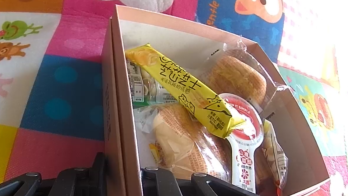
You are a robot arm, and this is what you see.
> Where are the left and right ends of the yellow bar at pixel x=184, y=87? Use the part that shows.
x=131, y=43 and x=235, y=134
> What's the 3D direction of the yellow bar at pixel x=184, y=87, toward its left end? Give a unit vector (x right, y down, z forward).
[-0.66, -0.61, 0.44]
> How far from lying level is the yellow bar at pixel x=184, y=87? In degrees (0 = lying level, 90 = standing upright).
5 deg
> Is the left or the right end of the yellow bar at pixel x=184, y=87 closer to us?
The right end
